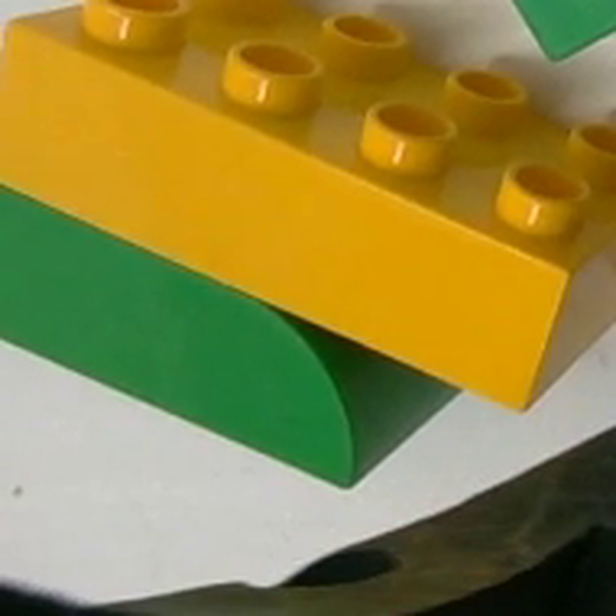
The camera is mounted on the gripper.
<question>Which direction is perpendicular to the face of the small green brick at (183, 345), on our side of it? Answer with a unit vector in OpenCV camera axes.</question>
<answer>x=-0.55, y=0.38, z=-0.74</answer>
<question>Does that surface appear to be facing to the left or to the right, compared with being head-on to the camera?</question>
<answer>to the left</answer>
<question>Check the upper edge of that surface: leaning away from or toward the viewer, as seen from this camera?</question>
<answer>toward the viewer</answer>
